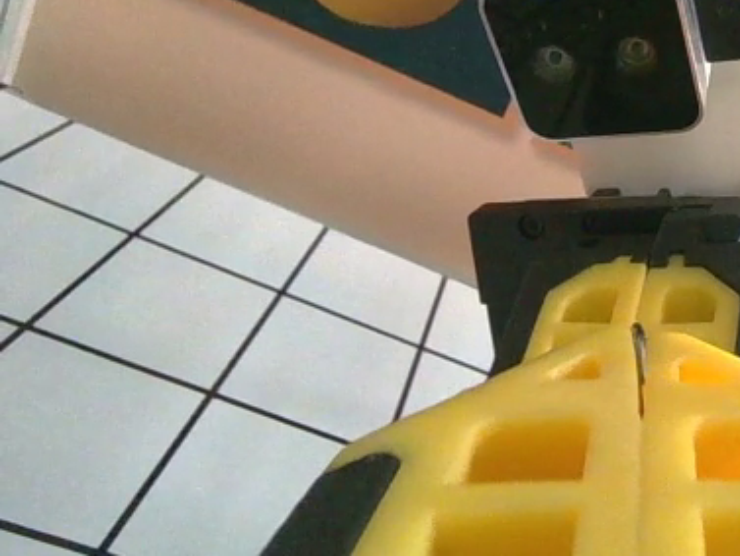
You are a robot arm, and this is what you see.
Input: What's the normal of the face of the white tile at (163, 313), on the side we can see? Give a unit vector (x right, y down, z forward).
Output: x=0.32, y=-0.76, z=-0.57
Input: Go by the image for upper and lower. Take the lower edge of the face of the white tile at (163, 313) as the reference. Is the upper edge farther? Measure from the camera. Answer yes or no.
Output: Yes
